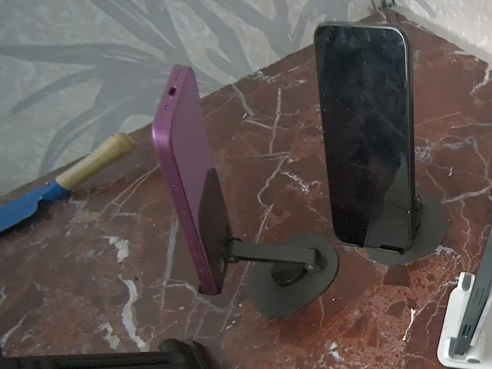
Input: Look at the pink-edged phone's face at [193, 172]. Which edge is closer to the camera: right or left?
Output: the left edge
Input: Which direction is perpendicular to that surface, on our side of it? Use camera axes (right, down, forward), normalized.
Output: x=0.99, y=0.05, z=-0.16
